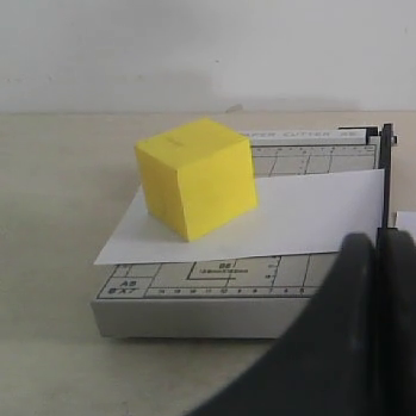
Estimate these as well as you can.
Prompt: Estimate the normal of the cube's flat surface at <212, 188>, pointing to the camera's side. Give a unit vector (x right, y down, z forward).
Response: [0.57, 0.39, -0.73]

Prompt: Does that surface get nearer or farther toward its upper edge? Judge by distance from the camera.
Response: nearer

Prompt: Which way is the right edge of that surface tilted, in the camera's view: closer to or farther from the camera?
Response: farther from the camera

